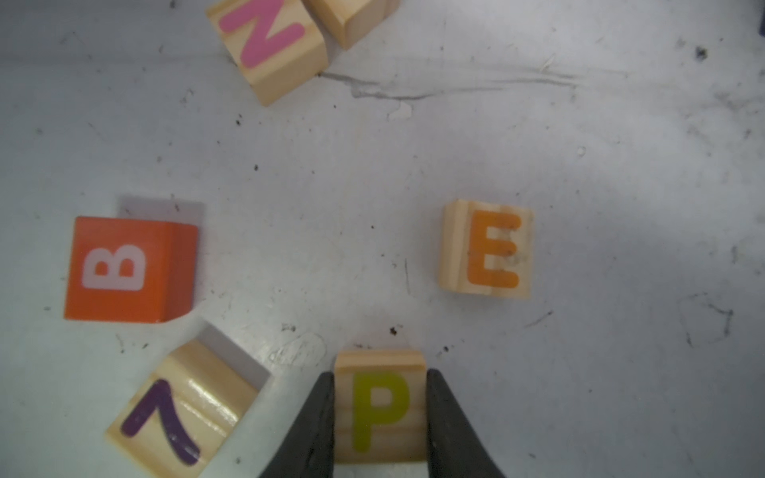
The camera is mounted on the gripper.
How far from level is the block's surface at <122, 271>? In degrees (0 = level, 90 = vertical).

1 degree

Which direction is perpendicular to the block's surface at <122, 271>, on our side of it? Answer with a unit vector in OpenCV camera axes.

[0.09, -0.07, -0.99]

